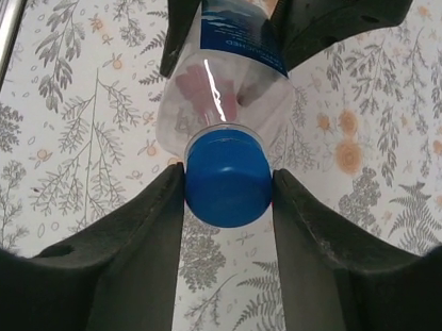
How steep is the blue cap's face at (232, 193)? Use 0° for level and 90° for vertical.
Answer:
41°
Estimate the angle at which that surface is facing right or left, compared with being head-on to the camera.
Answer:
9° right
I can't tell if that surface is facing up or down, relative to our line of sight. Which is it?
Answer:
down
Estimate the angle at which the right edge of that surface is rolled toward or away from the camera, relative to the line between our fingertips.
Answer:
7° away
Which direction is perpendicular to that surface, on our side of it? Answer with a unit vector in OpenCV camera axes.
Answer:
x=0.10, y=0.55, z=-0.83
